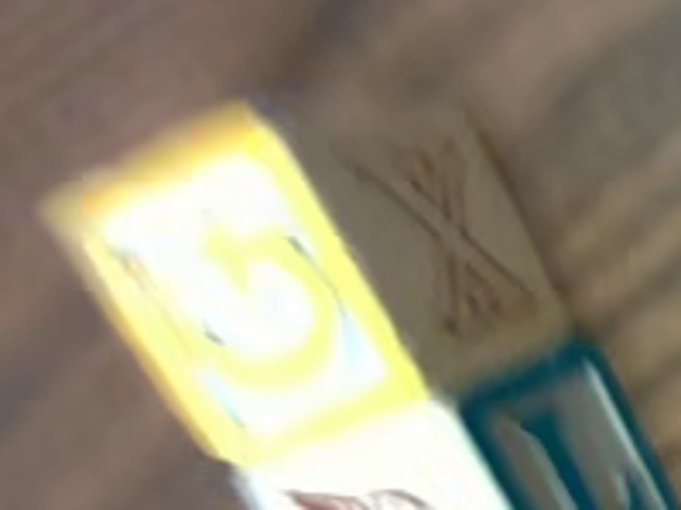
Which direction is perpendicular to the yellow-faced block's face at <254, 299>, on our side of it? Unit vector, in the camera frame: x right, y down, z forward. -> [-0.62, 0.23, -0.75]
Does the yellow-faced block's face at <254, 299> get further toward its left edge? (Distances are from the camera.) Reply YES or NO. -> YES
